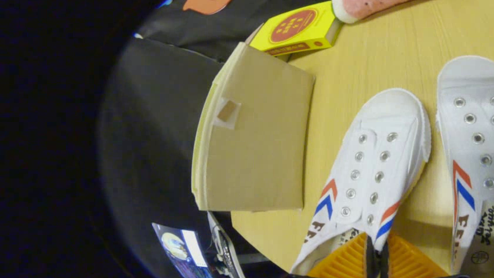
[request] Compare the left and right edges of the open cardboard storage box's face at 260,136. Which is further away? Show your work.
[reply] Normal (right, down, forward): (0.27, -0.10, -0.96)
Result: Right.
